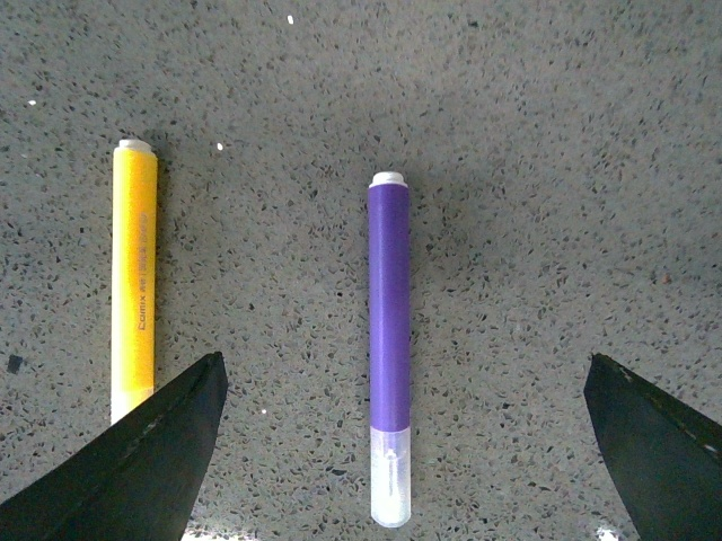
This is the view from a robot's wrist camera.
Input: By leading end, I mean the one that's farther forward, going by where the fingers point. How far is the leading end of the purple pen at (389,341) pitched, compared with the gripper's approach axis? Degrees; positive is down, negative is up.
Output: -57
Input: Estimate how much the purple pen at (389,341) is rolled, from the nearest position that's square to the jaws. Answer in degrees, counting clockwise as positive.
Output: -2
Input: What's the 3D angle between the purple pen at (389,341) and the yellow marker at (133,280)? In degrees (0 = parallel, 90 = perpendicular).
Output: 1°
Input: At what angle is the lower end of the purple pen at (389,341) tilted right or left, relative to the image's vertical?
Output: 1° right
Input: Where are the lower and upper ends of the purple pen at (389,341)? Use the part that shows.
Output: (391,526) and (387,172)
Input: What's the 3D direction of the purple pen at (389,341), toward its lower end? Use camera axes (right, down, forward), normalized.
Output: (0.01, 1.00, -0.06)
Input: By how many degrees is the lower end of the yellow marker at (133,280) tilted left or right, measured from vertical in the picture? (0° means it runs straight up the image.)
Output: 0°
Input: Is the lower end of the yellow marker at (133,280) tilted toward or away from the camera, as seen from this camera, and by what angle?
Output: 1° toward
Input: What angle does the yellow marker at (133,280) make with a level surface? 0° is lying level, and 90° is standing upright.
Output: 2°
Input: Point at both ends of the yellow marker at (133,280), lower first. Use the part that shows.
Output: (134,420) and (134,139)
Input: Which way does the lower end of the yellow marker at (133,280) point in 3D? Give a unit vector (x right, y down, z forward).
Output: (0.01, 1.00, -0.04)
